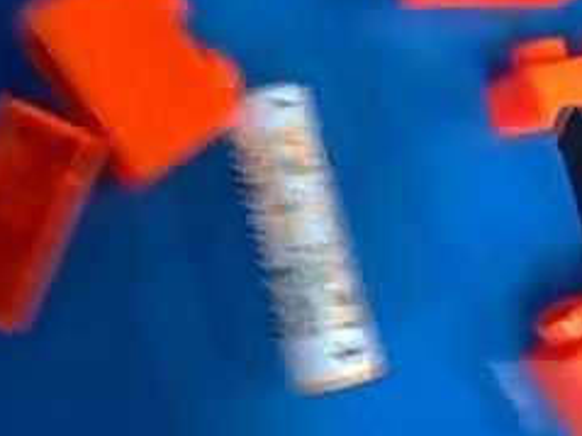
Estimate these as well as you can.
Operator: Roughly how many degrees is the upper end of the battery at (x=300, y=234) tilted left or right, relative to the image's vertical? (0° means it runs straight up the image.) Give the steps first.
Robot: Ends: upper (x=259, y=88); lower (x=342, y=388)
Result: Left by 16 degrees.
